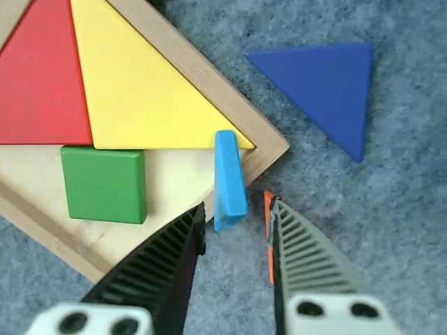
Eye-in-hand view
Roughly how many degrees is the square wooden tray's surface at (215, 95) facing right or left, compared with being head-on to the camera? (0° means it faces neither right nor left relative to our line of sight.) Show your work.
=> Normal (right, down, forward): x=-0.08, y=0.33, z=-0.94
Result: 6° left
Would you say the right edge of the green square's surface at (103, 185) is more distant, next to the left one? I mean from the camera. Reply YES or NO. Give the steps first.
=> Normal (right, down, forward): x=-0.08, y=0.34, z=-0.94
Result: NO
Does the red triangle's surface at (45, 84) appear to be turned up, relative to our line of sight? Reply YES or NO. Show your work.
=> Normal (right, down, forward): x=-0.10, y=0.35, z=-0.93
Result: NO
